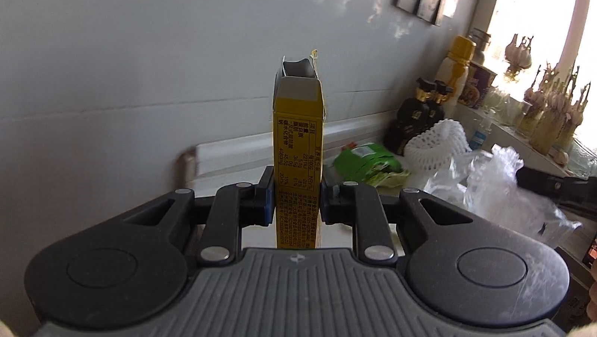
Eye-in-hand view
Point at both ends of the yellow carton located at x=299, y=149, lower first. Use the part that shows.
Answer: x=294, y=249 and x=303, y=49
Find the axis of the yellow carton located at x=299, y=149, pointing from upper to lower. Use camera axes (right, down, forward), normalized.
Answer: x=-0.04, y=0.94, z=0.33
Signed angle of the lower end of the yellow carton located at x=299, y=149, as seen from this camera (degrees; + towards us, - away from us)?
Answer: -18
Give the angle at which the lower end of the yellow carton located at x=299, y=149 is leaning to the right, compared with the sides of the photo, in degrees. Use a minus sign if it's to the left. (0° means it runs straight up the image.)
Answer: -3
